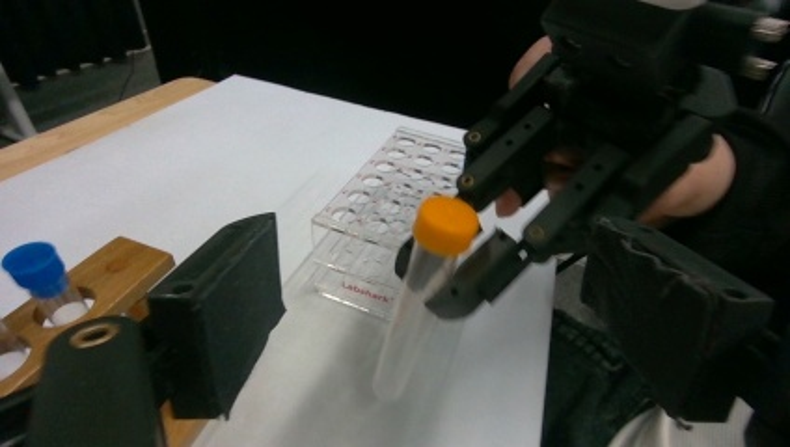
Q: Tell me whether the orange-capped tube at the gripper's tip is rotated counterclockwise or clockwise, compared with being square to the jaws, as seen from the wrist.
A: Clockwise.
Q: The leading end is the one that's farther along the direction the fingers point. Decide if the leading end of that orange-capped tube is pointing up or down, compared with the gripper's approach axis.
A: Down.
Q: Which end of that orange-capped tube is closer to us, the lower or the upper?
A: Upper.
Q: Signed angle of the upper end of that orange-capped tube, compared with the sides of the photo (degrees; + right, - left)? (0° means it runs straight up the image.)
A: 19
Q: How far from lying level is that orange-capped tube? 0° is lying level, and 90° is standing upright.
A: 83°.
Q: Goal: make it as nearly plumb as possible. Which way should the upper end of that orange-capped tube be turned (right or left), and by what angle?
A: Turn it 6° left.
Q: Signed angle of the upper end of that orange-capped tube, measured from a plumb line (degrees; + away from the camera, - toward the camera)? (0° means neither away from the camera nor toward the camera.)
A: 4
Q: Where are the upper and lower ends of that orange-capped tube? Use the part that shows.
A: <455, 198> and <385, 400>
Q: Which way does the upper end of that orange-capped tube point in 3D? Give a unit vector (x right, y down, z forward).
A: x=0.20, y=-0.79, z=-0.58
